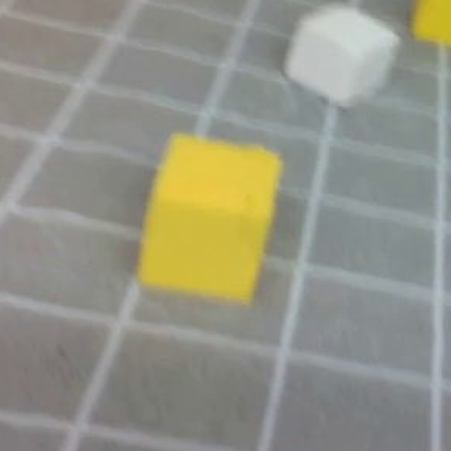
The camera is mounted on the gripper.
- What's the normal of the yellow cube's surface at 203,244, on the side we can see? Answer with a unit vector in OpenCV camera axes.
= x=-0.13, y=0.61, z=-0.78
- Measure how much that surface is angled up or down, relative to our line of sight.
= 39 degrees down
